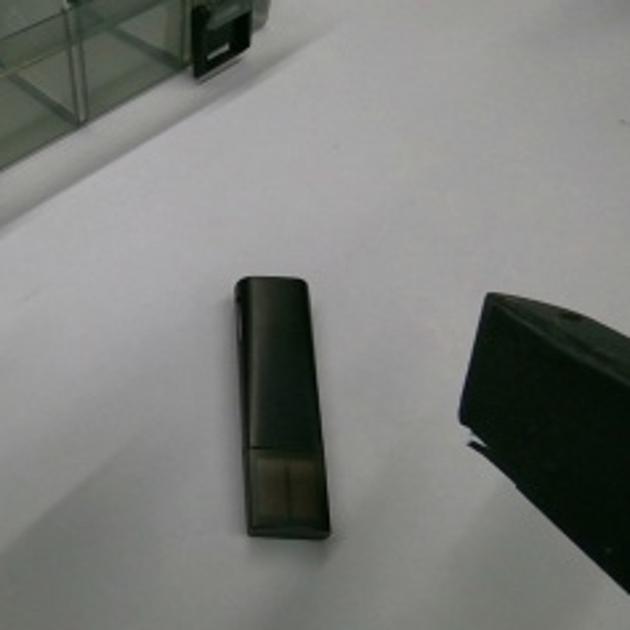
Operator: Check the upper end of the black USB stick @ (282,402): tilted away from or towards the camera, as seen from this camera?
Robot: away
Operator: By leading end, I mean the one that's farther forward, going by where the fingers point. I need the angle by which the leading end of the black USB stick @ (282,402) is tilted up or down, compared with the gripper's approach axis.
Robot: 38° up
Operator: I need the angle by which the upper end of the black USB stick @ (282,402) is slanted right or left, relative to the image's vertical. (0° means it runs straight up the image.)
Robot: 2° left
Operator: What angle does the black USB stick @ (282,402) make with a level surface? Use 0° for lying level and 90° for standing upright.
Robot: 2°
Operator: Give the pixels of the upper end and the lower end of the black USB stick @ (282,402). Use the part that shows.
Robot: (276,275) and (287,538)
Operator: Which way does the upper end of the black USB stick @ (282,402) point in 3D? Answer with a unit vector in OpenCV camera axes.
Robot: (-0.07, -0.83, 0.55)
